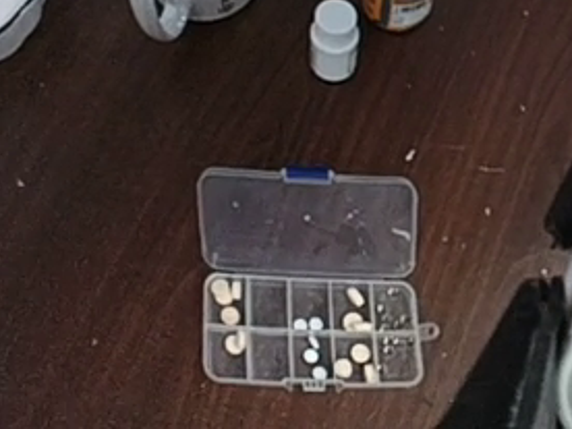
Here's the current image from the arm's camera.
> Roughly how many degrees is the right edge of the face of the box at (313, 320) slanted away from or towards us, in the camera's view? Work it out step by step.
Normal (right, down, forward): [-0.07, -0.18, -0.98]
Result: Towards us by 3 deg
